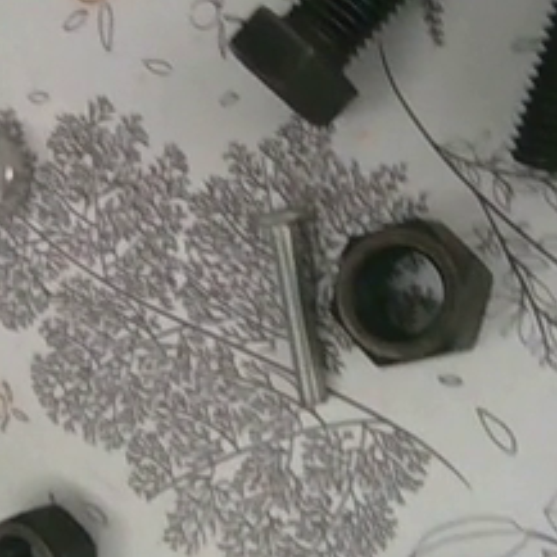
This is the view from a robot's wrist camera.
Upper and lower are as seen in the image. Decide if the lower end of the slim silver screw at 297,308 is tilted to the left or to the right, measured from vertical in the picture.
right
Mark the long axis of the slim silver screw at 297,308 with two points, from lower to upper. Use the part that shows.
316,408 and 278,210
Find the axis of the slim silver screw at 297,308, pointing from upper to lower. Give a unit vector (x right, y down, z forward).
x=0.19, y=0.98, z=-0.01
